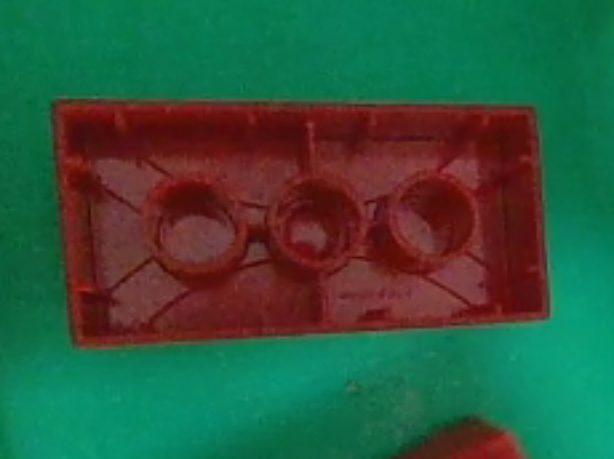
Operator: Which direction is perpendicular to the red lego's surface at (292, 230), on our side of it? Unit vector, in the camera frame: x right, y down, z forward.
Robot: (0.04, -0.02, -1.00)
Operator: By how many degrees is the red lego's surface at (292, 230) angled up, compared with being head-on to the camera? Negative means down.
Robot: 1
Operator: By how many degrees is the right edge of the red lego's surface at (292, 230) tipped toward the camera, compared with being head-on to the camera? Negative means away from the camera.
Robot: -2
